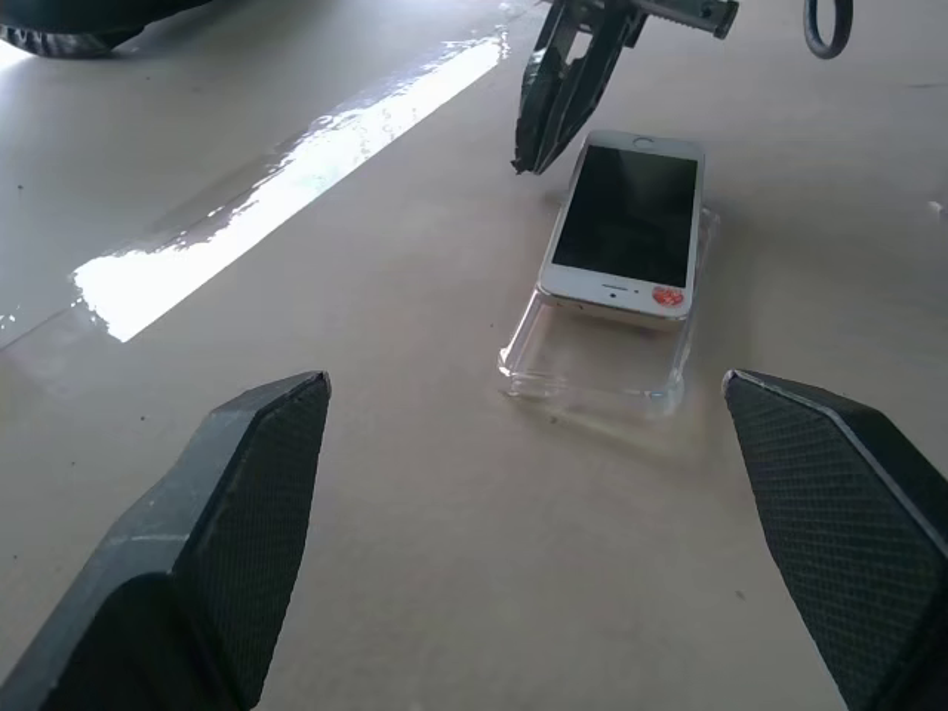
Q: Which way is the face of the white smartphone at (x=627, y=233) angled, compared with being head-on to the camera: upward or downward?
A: Up.
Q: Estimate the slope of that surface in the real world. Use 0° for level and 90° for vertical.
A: 5°.
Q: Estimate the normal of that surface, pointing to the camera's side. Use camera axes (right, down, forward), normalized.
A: [-0.06, -0.61, -0.79]
